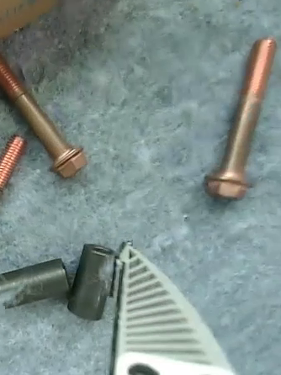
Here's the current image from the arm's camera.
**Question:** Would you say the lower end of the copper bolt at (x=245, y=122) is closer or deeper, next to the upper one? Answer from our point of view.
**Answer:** Closer.

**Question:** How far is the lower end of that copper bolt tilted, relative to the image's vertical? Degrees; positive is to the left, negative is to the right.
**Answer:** 14

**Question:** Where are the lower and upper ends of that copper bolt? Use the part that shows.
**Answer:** (x=224, y=198) and (x=265, y=37)

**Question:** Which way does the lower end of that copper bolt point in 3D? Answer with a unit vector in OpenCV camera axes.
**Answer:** (-0.23, 0.97, -0.09)

